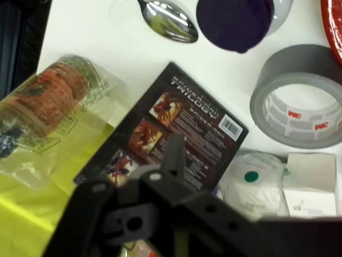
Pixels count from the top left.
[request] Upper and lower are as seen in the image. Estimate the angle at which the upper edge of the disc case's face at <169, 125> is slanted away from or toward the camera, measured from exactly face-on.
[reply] 5° away from the camera
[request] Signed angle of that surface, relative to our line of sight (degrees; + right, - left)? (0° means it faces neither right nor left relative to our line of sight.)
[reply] 19
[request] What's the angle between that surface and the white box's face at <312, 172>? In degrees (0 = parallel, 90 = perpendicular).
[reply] 59°
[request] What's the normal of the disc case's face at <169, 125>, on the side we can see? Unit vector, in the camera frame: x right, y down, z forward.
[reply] (0.32, -0.07, -0.94)
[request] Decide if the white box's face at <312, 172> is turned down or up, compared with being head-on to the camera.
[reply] Up
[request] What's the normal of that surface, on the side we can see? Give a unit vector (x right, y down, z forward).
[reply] (-0.34, -0.71, -0.62)
